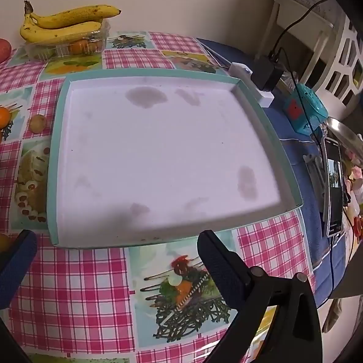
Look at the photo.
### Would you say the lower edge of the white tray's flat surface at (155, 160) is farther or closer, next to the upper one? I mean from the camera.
closer

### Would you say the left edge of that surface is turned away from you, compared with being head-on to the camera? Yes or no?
no

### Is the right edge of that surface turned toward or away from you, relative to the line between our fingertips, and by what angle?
1 degree toward

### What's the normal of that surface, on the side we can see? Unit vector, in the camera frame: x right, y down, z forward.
x=0.29, y=-0.41, z=-0.86

